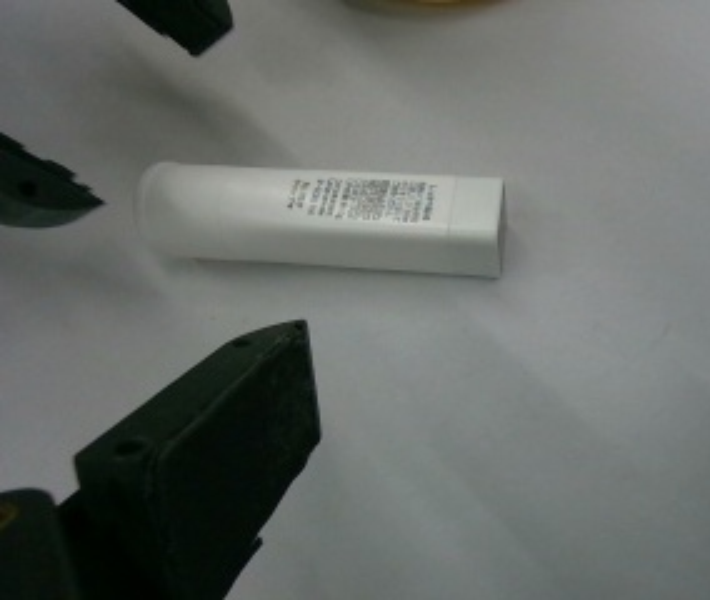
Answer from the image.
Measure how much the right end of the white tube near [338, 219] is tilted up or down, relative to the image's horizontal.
3 degrees down
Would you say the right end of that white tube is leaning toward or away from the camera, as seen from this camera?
toward
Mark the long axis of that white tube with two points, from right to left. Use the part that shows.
[503, 228] and [136, 209]
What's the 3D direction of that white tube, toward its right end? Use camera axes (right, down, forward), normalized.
[0.92, 0.06, -0.38]
